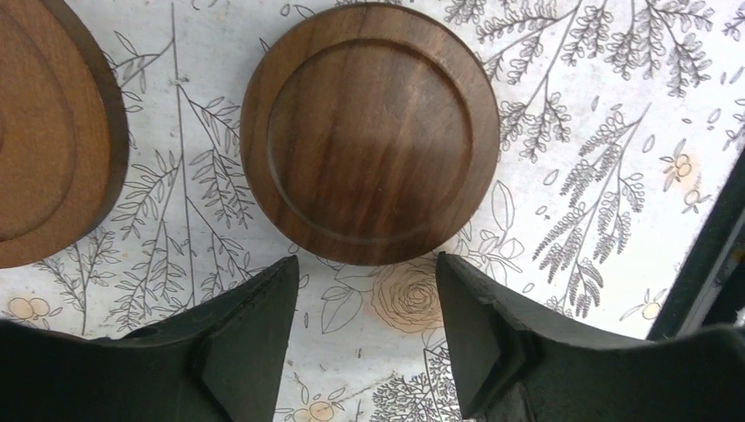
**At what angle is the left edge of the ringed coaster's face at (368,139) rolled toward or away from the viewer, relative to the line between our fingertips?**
Toward by 1 degree.

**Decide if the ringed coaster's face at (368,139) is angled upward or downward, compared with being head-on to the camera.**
Down.

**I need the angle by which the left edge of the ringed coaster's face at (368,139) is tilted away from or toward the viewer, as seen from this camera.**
0 degrees.

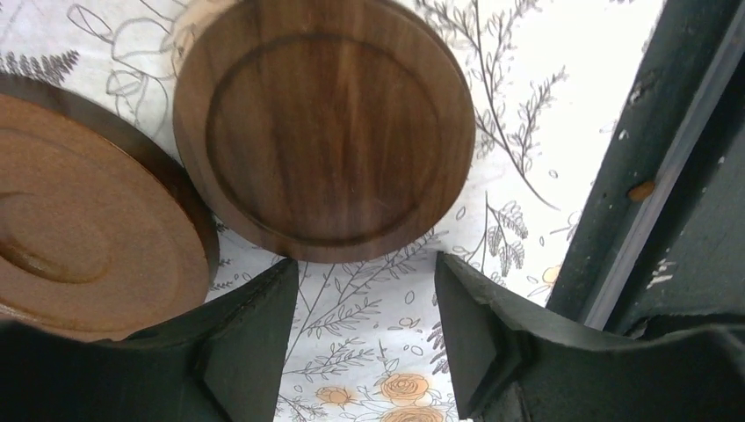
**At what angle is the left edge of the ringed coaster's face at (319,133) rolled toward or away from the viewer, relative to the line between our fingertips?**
Toward by 2 degrees.

